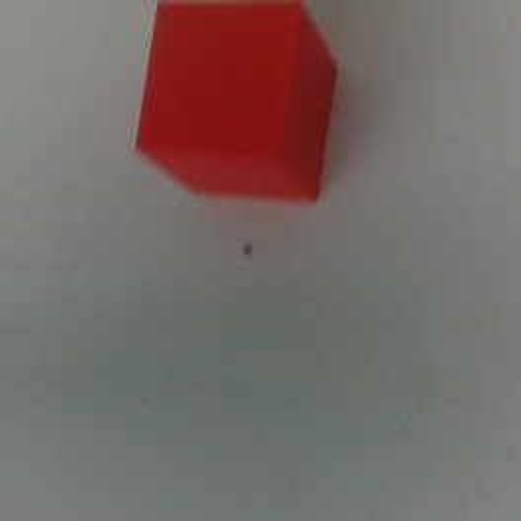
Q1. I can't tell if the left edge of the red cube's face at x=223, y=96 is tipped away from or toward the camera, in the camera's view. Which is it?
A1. away

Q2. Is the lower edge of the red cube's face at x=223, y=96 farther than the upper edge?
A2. no

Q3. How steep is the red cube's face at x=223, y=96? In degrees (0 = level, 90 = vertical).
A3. 1 degree

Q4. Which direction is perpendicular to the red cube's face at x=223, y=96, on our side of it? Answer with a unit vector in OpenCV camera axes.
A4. x=-0.28, y=-0.20, z=-0.94

